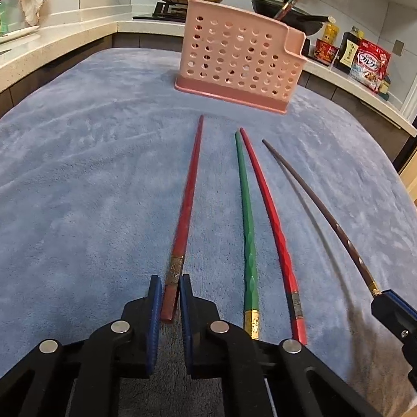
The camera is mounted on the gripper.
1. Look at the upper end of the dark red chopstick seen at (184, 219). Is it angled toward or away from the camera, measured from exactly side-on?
Away.
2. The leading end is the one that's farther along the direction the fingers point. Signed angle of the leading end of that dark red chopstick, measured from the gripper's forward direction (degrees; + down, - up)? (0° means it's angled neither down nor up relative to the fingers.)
-37
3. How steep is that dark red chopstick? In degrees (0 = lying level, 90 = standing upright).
1°.
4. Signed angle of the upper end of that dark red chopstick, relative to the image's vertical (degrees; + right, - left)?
10
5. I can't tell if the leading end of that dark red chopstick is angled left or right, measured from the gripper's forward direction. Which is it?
Right.
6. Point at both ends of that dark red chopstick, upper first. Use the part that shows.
(202, 115) and (164, 323)
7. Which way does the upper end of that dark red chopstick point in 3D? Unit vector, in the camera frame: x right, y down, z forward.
x=0.07, y=-0.74, z=0.66
